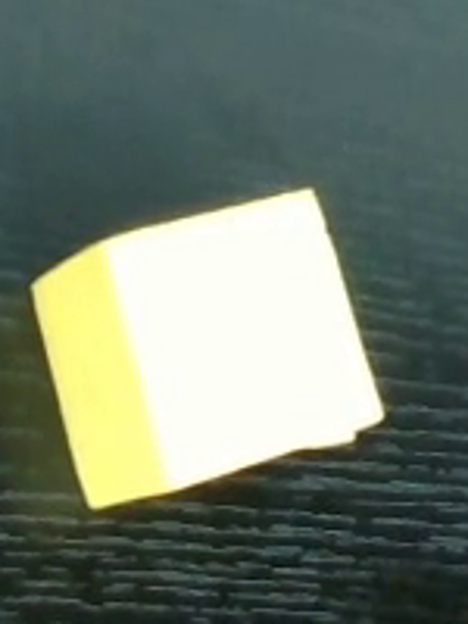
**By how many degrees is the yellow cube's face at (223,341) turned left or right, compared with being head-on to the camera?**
right by 24°

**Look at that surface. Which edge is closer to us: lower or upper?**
lower

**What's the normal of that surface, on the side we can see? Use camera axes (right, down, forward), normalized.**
[0.41, -0.20, -0.89]

